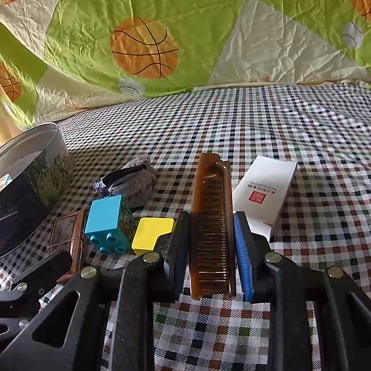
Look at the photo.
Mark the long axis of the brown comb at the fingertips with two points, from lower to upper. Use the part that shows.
<213, 299> and <210, 153>
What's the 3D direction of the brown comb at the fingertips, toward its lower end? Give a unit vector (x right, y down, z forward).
(-0.06, 0.82, -0.58)
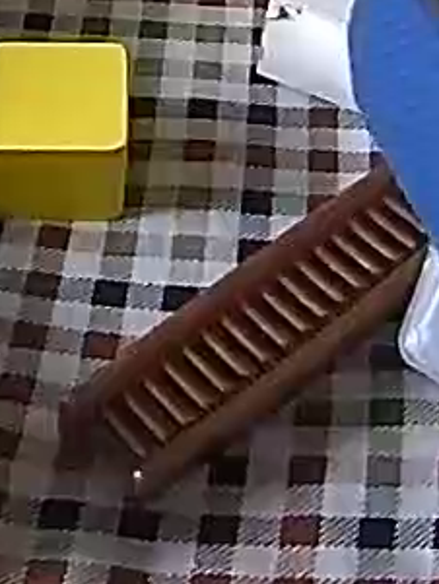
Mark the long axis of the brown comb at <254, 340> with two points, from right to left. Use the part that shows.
<417, 203> and <81, 464>
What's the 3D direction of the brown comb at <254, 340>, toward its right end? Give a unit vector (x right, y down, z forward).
(0.72, -0.55, 0.42)
